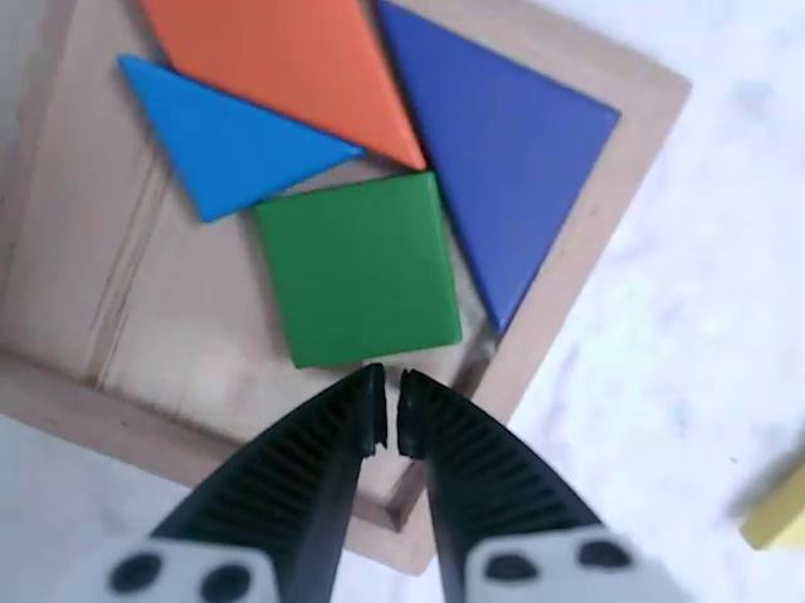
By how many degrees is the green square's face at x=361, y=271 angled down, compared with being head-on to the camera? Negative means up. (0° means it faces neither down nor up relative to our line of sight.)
15
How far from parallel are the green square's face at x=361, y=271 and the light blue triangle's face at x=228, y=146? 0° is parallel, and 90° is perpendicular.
2 deg
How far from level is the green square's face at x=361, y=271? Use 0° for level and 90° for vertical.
1 deg
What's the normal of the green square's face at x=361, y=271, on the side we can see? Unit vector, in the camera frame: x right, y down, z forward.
(-0.06, 0.30, -0.95)
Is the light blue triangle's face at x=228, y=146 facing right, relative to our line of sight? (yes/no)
no
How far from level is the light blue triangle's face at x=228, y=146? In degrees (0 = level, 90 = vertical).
2 deg
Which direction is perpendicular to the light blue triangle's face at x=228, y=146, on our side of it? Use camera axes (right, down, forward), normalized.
(-0.08, 0.33, -0.94)
